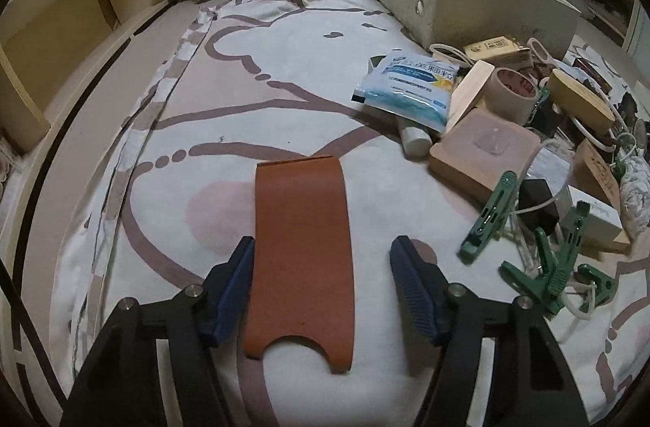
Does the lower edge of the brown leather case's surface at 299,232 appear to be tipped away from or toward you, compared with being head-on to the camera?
toward me
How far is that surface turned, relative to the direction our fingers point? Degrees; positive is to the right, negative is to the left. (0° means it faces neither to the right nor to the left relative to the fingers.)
-1
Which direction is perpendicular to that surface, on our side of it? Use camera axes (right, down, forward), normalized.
[0.01, -0.32, -0.95]
